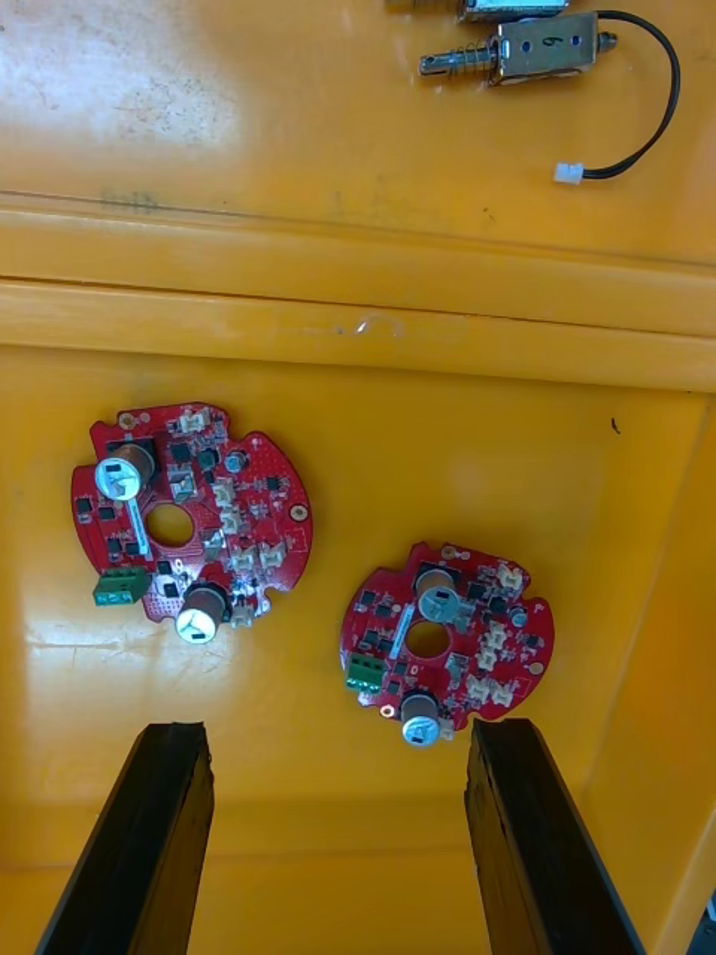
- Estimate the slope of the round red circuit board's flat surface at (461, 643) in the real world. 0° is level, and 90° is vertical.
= 10 degrees
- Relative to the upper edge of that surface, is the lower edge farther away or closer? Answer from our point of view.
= farther away
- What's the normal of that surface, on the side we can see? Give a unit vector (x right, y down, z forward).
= x=-0.04, y=0.34, z=-0.94
